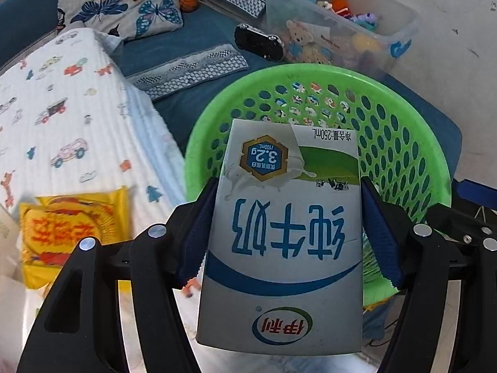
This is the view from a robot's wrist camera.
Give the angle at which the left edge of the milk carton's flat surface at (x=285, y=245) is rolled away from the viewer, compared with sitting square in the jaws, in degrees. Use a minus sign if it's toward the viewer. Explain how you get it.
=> Normal (right, down, forward): x=-0.07, y=-0.40, z=-0.91
Line between the fingertips: x=0.99, y=0.02, z=-0.14
Result: -2
